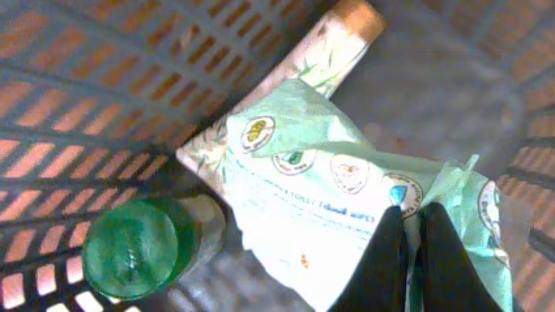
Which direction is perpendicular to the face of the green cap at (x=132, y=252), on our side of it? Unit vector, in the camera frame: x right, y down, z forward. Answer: (-0.22, -0.02, -0.98)
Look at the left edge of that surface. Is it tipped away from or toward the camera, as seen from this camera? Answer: away from the camera
